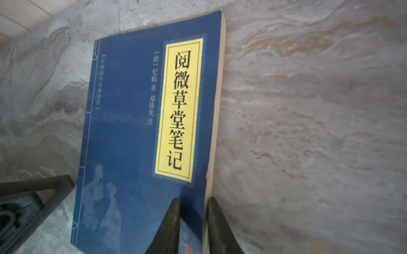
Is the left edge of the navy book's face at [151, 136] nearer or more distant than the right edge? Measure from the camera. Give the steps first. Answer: Normal (right, down, forward): [-0.34, -0.07, -0.94]
Result: More distant
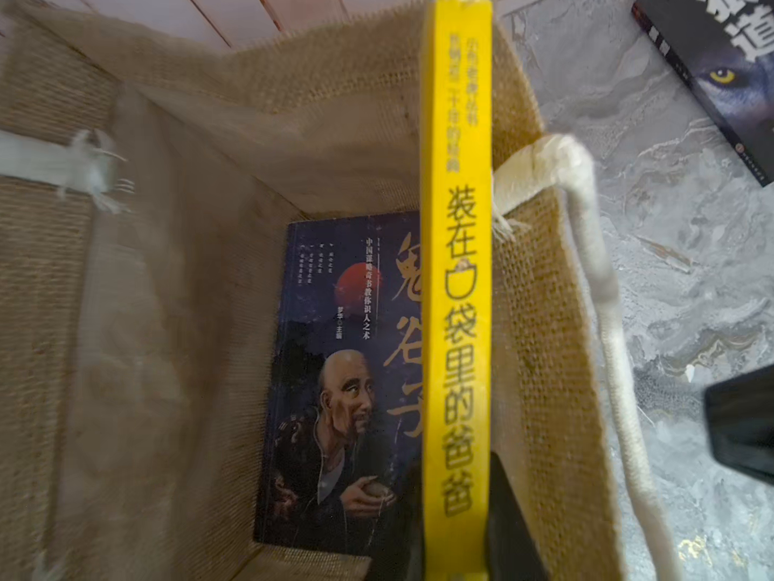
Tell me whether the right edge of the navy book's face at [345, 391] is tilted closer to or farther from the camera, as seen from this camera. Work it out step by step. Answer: Normal (right, down, forward): [-0.30, -0.16, -0.94]
Result: Closer to the camera
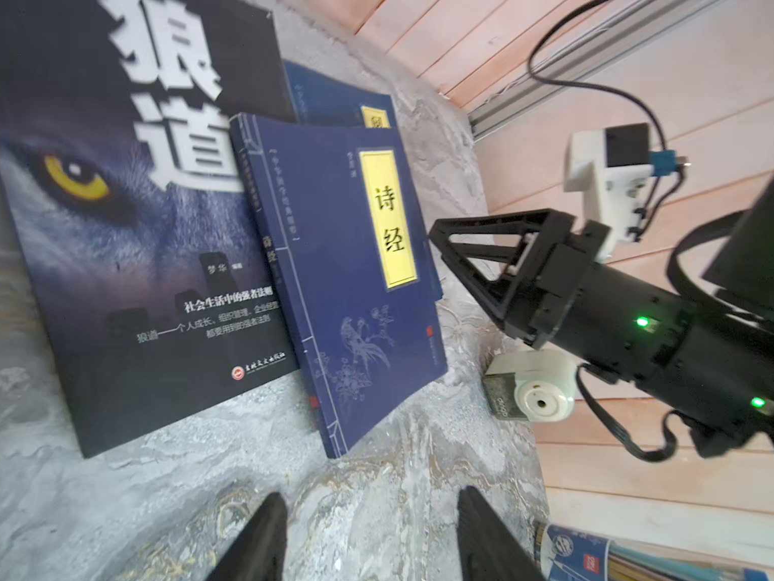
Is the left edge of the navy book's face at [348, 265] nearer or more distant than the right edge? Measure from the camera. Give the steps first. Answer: Normal (right, down, forward): [0.75, -0.09, -0.65]
Result: Nearer
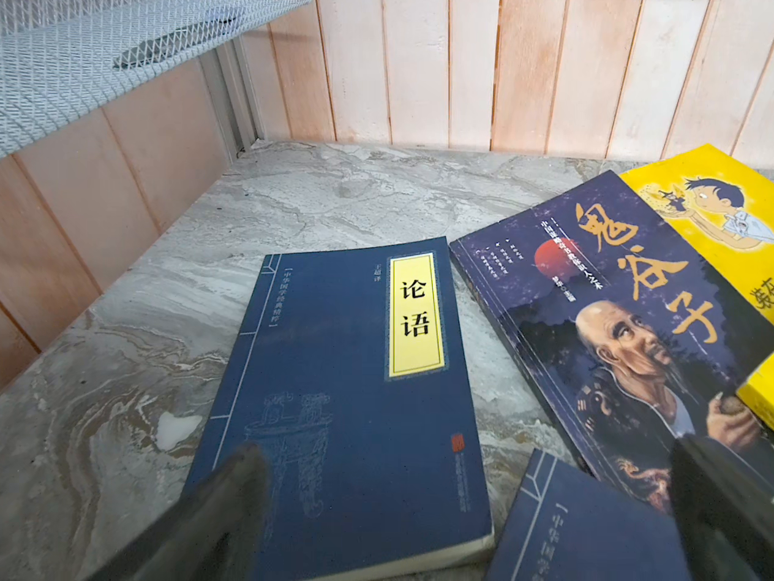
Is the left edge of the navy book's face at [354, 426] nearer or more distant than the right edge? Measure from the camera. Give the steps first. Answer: Normal (right, down, forward): [-0.12, -0.71, -0.70]
Result: More distant
